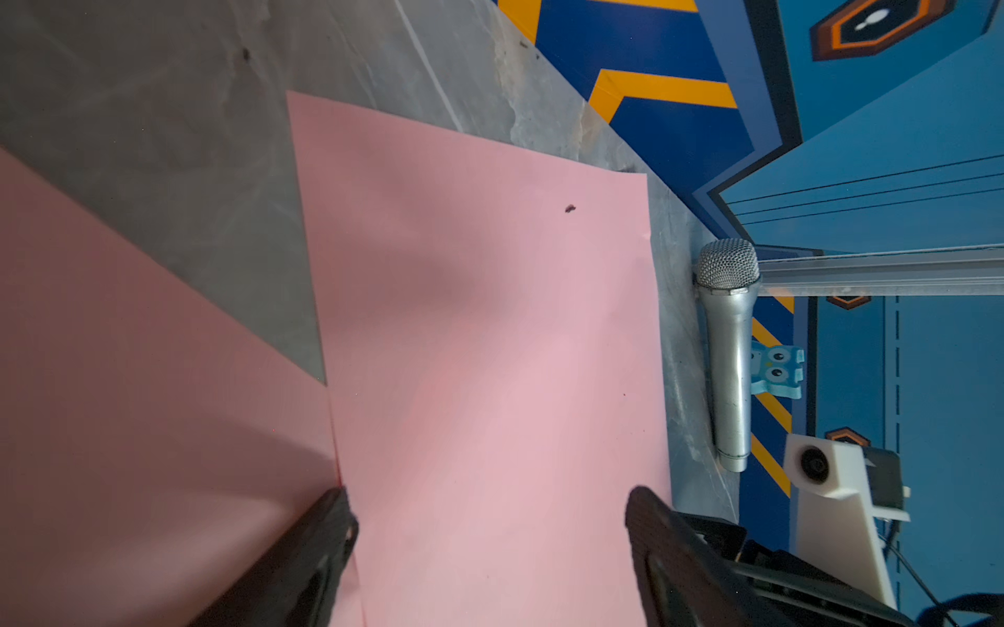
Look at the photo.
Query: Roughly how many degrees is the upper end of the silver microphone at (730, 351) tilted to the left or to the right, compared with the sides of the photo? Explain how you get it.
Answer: Ends: upper (728, 238); lower (731, 471)
Result: To the left by 1 degree
